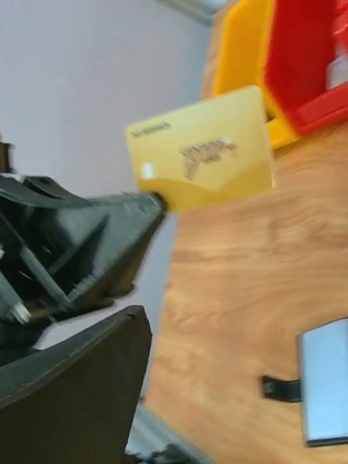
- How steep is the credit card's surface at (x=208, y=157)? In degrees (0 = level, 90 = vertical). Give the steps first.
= Normal (right, down, forward): x=-0.48, y=0.13, z=-0.87
Up: x=-0.92, y=-0.22, z=-0.33
Result: 46°
